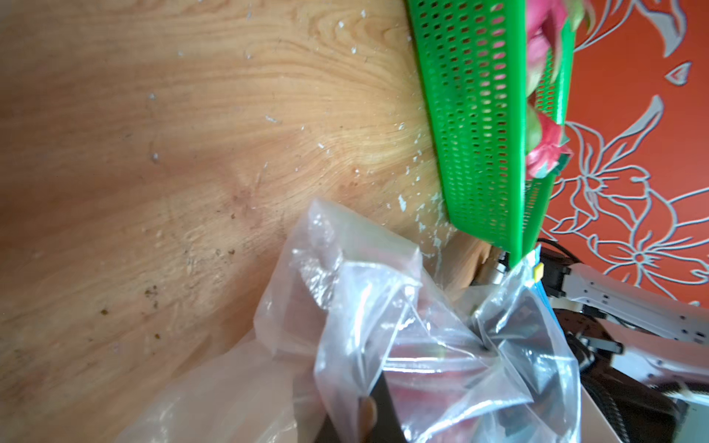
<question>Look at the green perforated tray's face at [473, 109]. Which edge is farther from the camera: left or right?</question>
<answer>left</answer>
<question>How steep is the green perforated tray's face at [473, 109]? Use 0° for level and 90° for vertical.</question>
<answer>79 degrees</answer>
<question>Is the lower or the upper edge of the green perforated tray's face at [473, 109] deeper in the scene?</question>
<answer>lower</answer>
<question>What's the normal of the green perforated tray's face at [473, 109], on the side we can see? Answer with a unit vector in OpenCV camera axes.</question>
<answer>x=-0.73, y=0.60, z=-0.33</answer>
